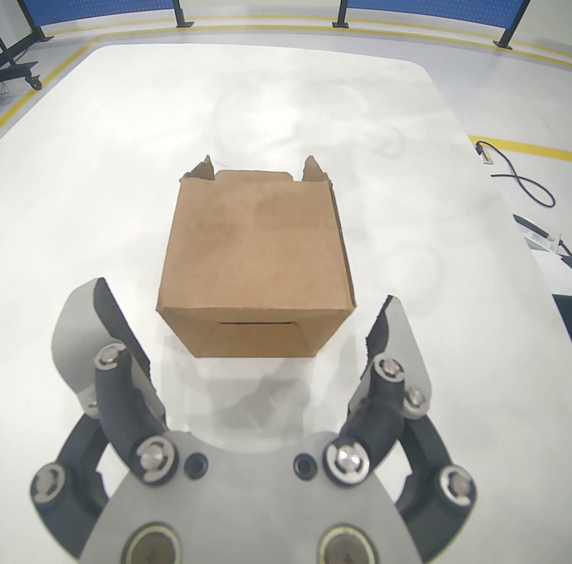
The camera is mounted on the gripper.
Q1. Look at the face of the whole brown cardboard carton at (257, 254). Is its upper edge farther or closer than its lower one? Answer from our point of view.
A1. farther

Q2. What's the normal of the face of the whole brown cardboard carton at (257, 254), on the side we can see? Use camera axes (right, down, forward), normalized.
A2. [0.11, -0.50, -0.86]

